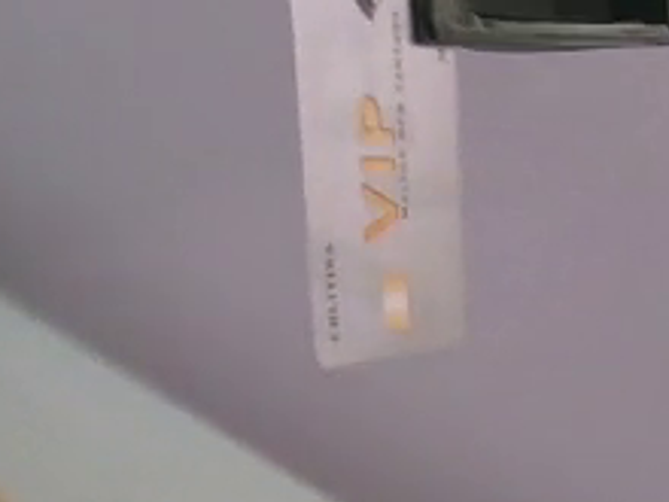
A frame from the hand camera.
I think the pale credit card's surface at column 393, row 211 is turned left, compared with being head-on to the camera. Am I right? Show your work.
Normal (right, down, forward): x=0.60, y=-0.02, z=-0.80
Result: no

